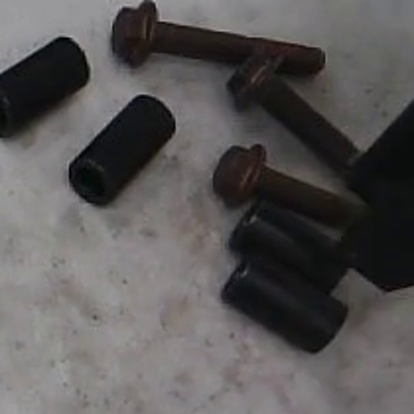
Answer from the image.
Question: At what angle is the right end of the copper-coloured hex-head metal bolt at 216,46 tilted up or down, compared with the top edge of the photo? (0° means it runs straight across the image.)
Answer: 5 deg down.

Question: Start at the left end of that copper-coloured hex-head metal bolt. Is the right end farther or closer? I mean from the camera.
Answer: Farther.

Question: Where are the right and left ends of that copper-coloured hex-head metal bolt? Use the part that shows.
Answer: 326,56 and 111,36

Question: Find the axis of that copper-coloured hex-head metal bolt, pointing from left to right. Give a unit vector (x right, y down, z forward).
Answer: x=0.89, y=0.08, z=0.45

